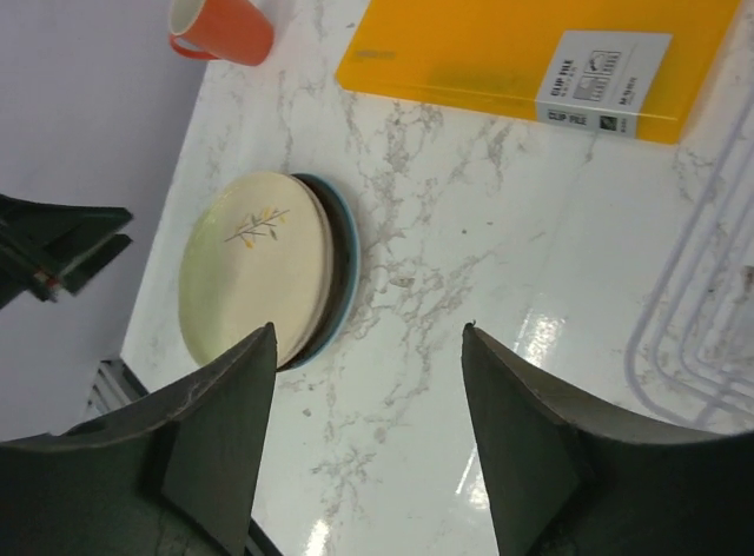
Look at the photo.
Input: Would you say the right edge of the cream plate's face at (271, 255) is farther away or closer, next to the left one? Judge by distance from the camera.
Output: closer
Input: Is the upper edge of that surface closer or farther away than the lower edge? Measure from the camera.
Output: farther away
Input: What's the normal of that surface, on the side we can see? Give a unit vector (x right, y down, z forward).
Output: (-0.54, -0.15, -0.83)
